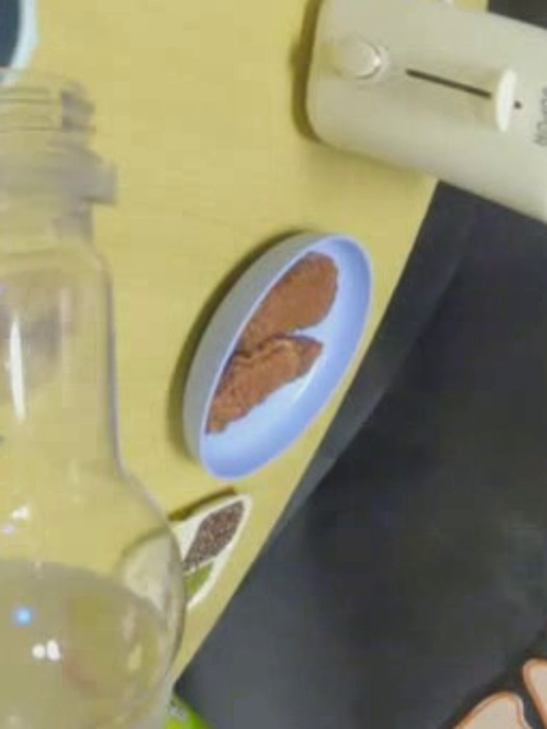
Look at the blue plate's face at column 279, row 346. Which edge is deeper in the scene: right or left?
the right edge

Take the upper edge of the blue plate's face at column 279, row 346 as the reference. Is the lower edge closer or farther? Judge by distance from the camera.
farther

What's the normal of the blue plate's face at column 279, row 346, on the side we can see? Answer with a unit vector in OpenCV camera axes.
[0.78, 0.45, -0.43]

